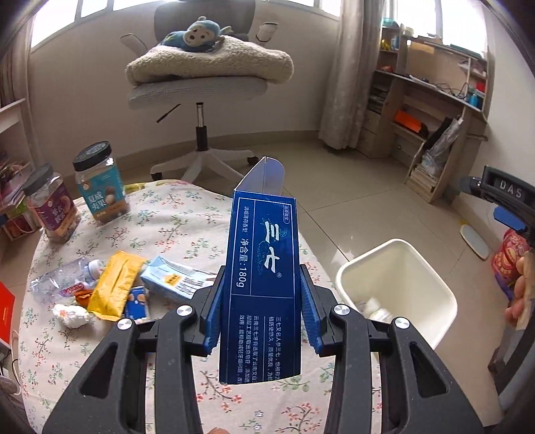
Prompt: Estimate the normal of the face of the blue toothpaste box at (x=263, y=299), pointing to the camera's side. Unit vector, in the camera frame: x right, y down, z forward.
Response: [0.22, -0.47, -0.86]

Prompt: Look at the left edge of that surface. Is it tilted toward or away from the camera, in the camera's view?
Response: toward

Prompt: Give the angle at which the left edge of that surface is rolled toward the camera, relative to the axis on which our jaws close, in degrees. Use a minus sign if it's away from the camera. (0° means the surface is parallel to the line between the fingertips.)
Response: 11

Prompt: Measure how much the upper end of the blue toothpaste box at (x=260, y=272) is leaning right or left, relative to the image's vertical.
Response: left by 1°

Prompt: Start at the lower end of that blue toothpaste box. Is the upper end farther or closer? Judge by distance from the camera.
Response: farther

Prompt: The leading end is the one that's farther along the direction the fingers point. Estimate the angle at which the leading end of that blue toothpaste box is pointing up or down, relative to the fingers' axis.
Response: up by 45°

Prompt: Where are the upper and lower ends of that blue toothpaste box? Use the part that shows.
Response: (x=259, y=157) and (x=262, y=385)

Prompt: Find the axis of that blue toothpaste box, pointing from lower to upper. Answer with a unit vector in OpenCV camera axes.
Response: [-0.03, -0.86, 0.51]

